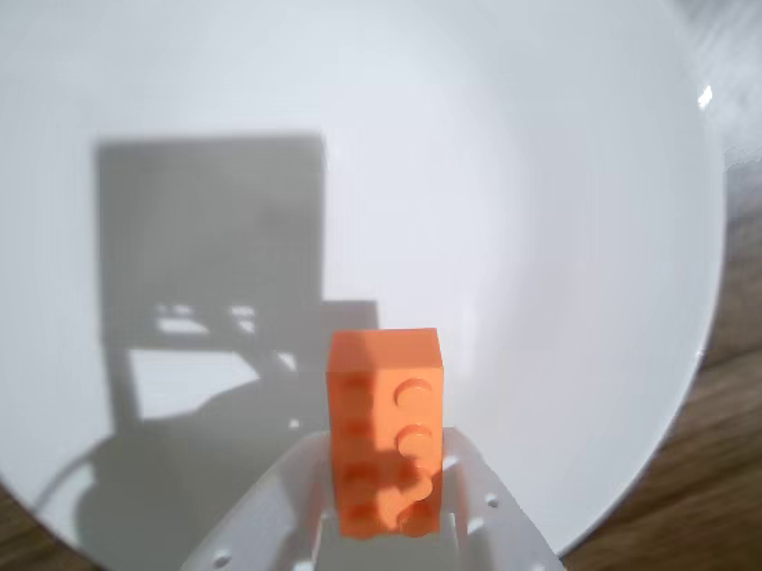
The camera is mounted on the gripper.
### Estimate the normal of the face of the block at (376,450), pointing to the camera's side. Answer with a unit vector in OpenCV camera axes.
[-0.02, 0.24, -0.97]

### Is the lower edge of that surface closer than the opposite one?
Nope

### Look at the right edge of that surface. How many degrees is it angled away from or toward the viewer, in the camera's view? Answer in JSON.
{"direction": "toward", "degrees": 2}

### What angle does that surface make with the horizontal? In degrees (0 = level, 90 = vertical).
11°

